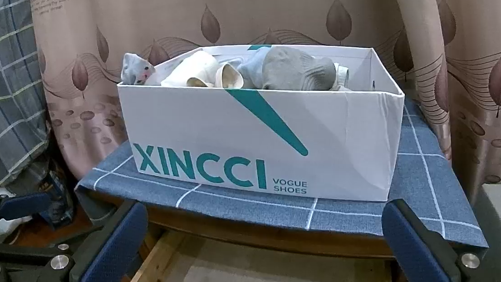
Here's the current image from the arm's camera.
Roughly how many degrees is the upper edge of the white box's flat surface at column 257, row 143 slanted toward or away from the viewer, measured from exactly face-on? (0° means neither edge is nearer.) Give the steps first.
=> Normal (right, down, forward): [-0.29, 0.50, -0.81]
Result: 32 degrees toward
